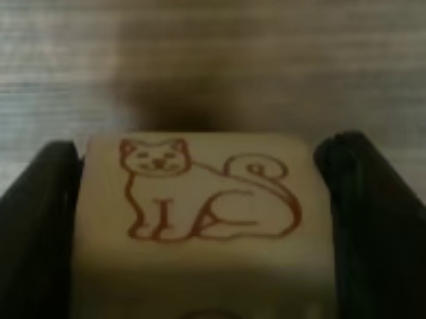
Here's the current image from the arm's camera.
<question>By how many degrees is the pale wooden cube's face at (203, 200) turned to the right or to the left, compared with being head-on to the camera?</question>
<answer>2 degrees right</answer>
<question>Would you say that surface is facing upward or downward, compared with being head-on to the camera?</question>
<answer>Up</answer>
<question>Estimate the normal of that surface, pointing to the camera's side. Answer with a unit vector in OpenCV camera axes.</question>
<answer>(0.03, -0.80, -0.59)</answer>
